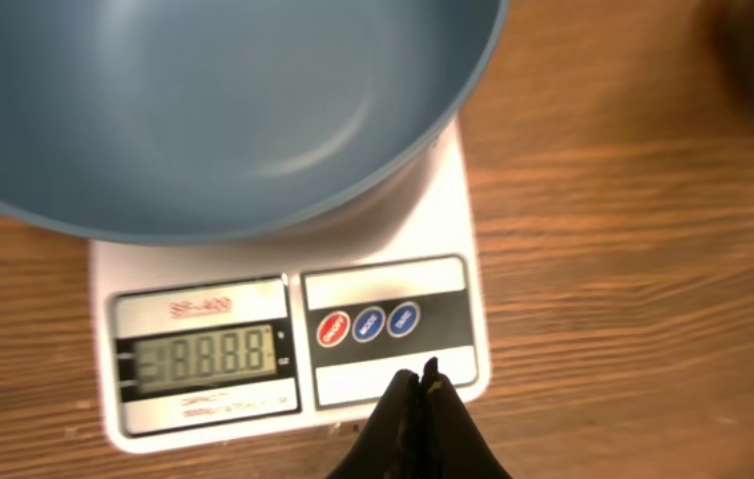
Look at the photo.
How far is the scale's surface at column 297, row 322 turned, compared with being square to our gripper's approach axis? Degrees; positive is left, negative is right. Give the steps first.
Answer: Normal (right, down, forward): (0.00, -0.07, -1.00)
Fingers: (0.11, -0.44, 0.89)
Result: -8
